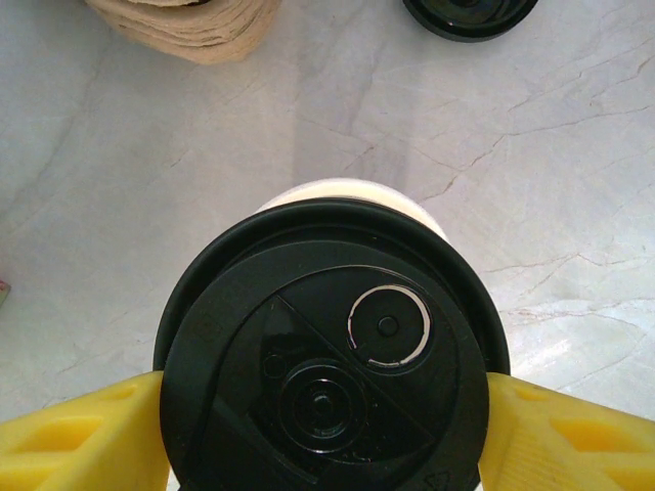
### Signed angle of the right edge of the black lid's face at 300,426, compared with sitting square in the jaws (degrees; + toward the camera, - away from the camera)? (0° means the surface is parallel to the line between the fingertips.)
0

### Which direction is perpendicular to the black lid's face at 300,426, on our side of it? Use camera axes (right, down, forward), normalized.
x=0.01, y=0.02, z=-1.00

